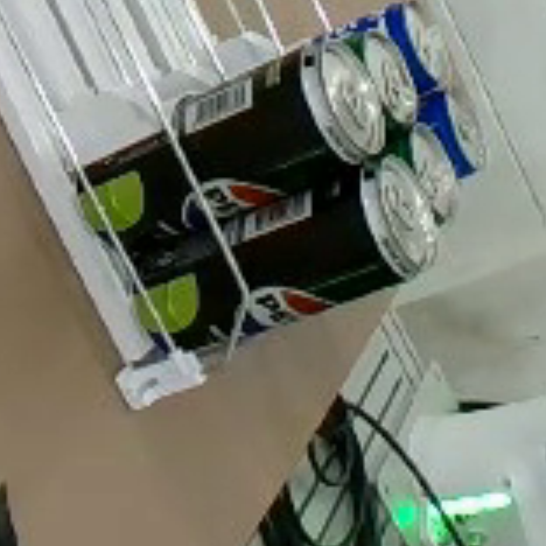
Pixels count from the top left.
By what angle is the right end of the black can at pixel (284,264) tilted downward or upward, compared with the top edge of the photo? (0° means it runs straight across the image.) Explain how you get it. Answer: Ends: right (430,208); left (138,319)
Result: Upward by 21 deg
